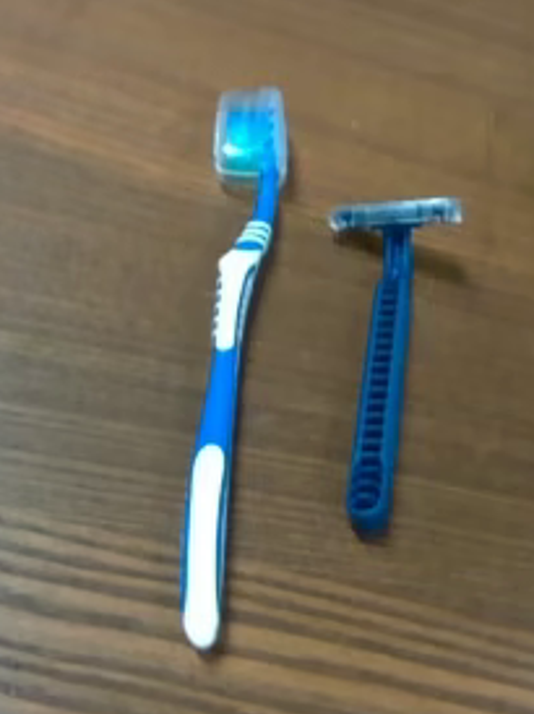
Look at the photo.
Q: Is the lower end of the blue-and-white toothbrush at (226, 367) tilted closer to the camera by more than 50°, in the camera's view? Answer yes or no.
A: no
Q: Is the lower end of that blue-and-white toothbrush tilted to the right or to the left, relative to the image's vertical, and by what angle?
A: left by 8°
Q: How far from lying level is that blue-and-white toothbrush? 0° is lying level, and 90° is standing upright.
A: 1°
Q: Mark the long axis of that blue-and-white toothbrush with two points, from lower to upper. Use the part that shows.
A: (188, 649) and (265, 87)
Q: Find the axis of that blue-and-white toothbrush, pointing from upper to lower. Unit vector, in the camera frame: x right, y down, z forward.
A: x=-0.09, y=0.82, z=-0.57
